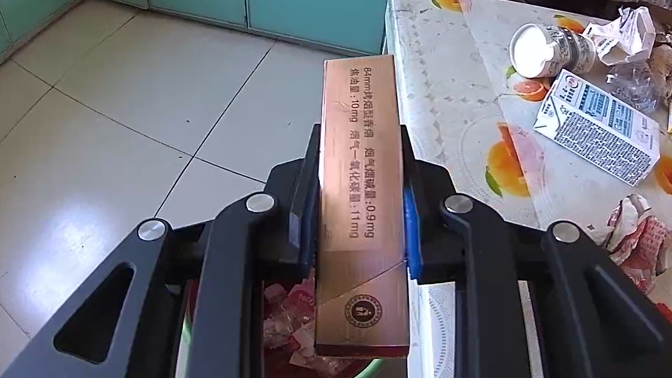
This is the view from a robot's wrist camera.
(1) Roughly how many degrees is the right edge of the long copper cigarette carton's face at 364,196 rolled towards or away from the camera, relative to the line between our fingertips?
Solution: 6° towards.
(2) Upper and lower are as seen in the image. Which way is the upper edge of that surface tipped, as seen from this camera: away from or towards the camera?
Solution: Away.
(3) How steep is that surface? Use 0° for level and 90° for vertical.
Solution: 20°.
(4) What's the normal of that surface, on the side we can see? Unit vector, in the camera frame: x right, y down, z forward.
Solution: x=-0.15, y=-0.27, z=-0.95
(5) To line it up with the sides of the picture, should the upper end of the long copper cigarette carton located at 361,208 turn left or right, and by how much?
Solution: Turn it 1° left.
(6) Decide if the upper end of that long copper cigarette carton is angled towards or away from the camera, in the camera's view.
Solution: Away.
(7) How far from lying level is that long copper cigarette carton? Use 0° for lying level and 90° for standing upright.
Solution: 16°.
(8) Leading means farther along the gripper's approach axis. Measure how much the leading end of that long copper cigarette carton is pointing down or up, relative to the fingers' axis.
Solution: 37° up.
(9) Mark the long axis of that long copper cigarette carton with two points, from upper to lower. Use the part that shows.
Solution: 364,55 and 358,358
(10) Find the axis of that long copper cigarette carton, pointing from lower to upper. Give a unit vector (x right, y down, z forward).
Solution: x=0.05, y=-0.96, z=0.26
